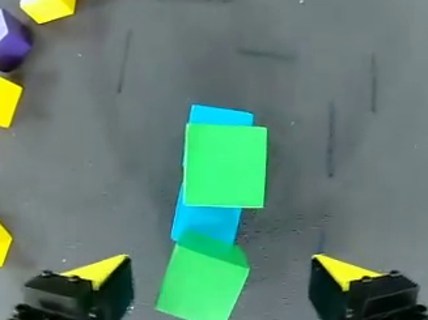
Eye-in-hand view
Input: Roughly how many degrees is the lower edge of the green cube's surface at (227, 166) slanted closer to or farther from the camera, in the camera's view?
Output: farther by 3°
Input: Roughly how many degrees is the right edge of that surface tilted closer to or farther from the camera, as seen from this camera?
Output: farther by 4°
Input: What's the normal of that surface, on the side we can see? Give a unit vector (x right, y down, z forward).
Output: x=0.03, y=0.03, z=-1.00
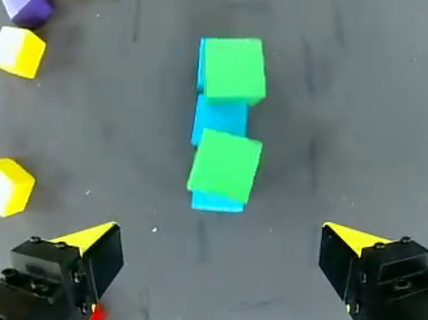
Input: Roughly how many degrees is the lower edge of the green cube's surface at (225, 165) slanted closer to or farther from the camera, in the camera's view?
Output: farther by 4°
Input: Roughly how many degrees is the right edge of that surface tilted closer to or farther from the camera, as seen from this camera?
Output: farther by 8°
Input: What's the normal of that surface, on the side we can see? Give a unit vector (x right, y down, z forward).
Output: x=0.09, y=0.05, z=-0.99
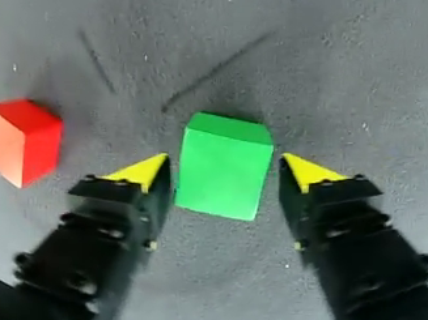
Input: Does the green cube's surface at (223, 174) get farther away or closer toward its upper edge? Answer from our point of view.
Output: closer
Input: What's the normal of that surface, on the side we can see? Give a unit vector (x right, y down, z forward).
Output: x=-0.12, y=0.38, z=-0.92
